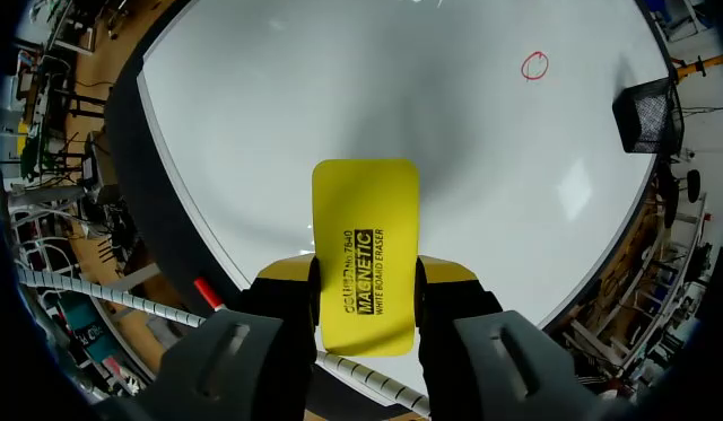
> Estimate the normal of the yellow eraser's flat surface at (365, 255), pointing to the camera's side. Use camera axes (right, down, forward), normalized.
(-0.07, 0.15, -0.99)
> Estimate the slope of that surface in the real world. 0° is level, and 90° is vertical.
5°
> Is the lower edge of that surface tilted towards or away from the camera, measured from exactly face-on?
Away
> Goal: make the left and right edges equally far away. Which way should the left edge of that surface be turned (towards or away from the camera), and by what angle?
Turn it towards the camera by 3°
